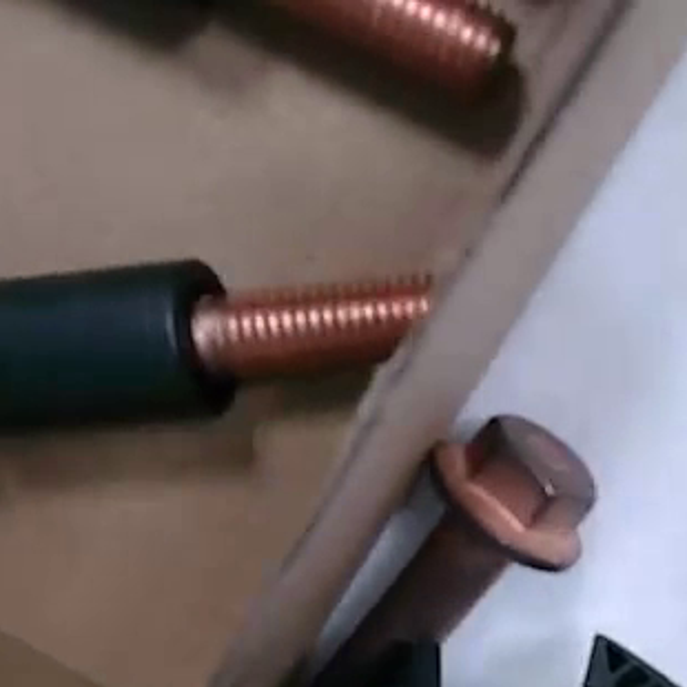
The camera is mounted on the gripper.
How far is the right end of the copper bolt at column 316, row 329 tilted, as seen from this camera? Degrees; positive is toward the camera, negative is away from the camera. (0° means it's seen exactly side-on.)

5

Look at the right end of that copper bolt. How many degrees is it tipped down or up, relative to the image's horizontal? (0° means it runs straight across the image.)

10 degrees up

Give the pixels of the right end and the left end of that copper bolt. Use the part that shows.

column 433, row 308 and column 195, row 350

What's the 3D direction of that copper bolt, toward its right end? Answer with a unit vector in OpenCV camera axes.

[0.98, -0.19, -0.06]

